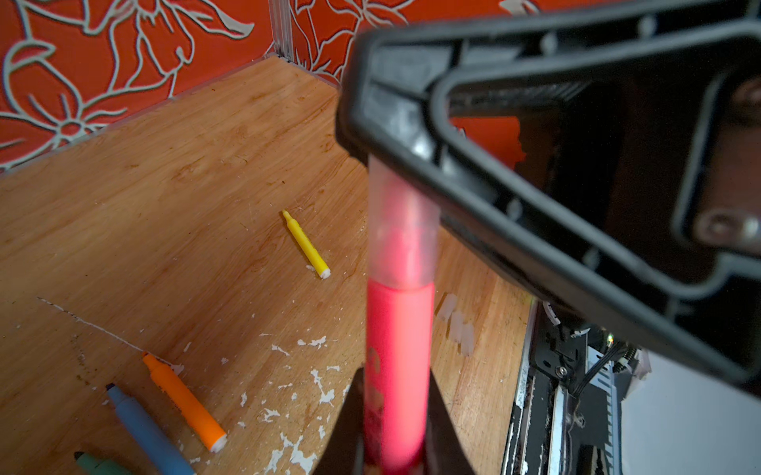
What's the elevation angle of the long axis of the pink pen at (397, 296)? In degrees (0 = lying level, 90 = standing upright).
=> 43 degrees
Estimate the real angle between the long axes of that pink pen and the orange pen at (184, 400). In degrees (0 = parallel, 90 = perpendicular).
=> 59 degrees
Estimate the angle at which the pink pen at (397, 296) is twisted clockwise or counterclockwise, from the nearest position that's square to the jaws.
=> 0 degrees
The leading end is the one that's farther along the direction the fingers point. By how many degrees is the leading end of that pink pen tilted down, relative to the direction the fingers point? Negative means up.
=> -72
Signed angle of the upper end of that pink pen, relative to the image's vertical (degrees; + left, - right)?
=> 0
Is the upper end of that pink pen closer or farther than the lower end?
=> closer
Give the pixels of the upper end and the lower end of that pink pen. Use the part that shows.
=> (398, 156) and (397, 474)
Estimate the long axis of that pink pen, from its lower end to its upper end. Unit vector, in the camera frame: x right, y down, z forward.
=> [-0.01, -0.98, -0.18]
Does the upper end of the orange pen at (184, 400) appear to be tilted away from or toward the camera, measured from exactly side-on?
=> away
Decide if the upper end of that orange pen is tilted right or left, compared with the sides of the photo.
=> left
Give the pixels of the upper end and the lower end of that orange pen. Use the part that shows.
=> (144, 352) and (223, 447)
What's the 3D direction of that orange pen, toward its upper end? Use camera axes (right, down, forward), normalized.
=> [-0.79, -0.57, 0.23]
